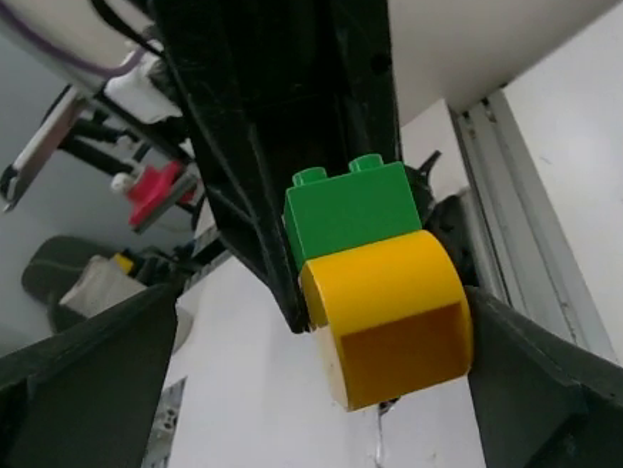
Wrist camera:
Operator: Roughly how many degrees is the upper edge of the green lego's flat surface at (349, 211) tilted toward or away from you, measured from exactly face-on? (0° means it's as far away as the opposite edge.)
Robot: away from me by 12°
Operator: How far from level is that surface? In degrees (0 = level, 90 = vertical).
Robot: 62°
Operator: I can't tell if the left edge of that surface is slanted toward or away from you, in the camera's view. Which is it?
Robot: toward me
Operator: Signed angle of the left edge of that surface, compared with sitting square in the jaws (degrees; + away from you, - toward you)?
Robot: -8
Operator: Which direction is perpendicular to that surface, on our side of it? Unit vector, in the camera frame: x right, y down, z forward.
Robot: (0.08, -0.16, -0.98)
